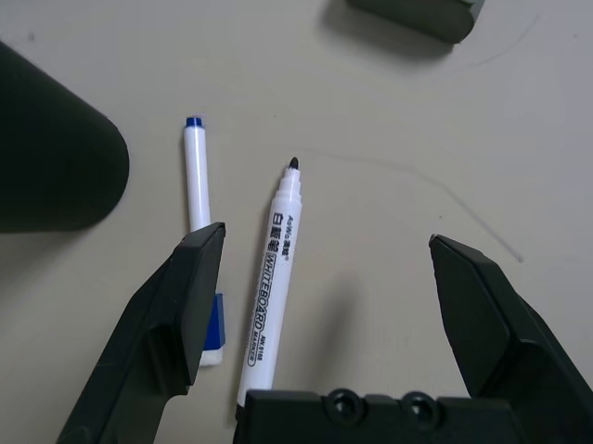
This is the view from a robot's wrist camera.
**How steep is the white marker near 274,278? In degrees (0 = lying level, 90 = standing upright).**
1°

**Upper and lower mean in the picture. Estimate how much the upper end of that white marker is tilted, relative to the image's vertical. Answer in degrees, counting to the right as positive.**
10

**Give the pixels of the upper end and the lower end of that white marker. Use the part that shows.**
295,158 and 252,412

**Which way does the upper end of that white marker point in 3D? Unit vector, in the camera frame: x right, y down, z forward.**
(0.17, -0.98, 0.07)

